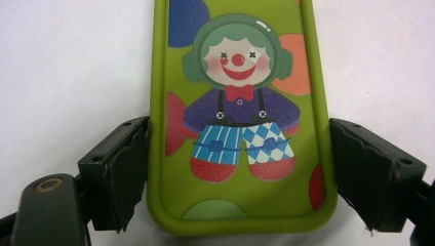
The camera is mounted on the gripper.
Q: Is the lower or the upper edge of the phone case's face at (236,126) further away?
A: Upper.
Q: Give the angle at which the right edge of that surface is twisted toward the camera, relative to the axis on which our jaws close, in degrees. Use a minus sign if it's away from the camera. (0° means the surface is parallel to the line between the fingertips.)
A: -1
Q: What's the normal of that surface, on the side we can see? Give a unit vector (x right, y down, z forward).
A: [0.02, -0.25, -0.97]
